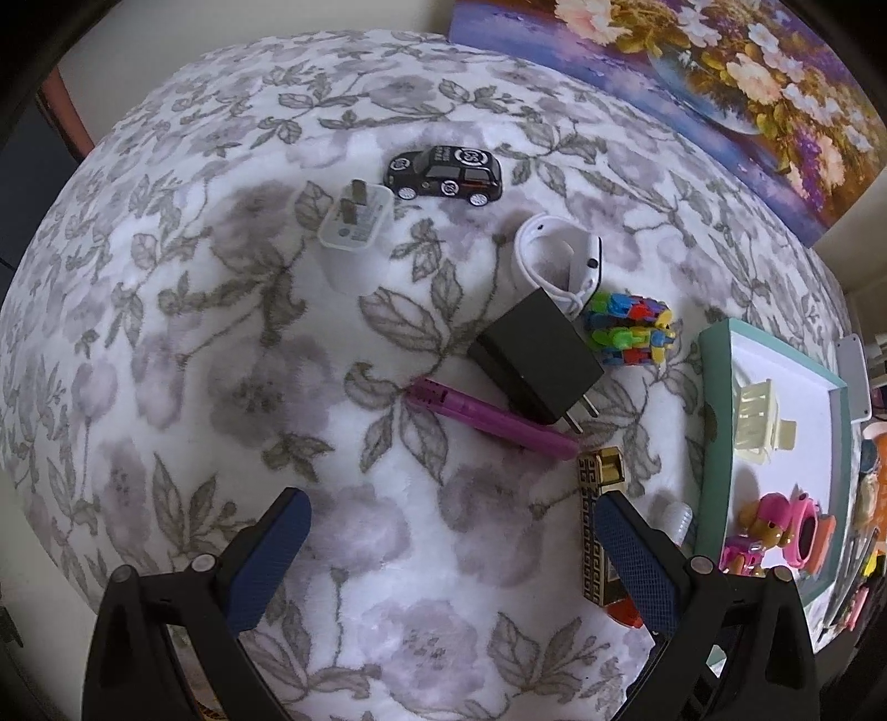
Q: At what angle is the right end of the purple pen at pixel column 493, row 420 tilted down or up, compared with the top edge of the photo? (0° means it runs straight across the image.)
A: down by 22 degrees
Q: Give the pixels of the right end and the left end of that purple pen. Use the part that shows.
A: column 577, row 454 and column 408, row 386
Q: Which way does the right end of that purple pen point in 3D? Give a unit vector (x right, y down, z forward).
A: [0.92, 0.39, 0.06]
